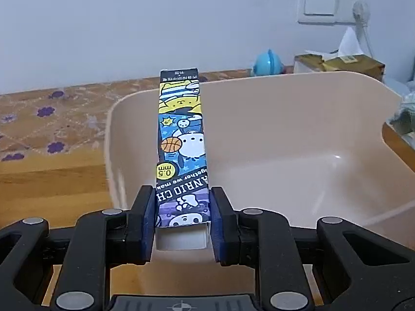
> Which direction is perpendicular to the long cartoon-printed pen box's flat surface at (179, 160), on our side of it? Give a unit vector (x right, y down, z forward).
(-0.02, -0.68, -0.74)
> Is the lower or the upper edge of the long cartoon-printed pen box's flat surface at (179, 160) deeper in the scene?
The upper edge.
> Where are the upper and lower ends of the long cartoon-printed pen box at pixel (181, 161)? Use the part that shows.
(179, 69) and (183, 253)
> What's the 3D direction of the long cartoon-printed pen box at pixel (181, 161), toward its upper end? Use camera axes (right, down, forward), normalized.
(-0.07, -0.73, 0.67)
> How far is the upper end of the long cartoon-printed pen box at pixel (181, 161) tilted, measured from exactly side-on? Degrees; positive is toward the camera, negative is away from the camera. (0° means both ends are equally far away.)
-45
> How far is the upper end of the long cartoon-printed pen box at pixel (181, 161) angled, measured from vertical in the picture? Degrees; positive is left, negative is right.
1
